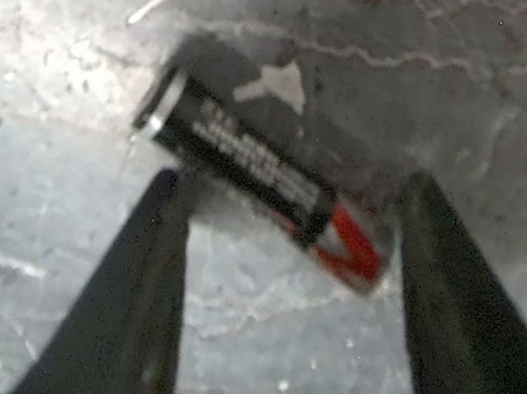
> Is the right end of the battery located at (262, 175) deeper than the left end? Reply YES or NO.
YES
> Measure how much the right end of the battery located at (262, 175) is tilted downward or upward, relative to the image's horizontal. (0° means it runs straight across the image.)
38° down
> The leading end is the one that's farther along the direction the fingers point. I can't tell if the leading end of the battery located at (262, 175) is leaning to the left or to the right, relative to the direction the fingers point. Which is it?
left
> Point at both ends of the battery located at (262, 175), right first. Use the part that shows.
(383, 270) and (152, 89)
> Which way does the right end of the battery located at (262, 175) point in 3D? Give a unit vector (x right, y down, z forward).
(0.81, 0.54, 0.22)
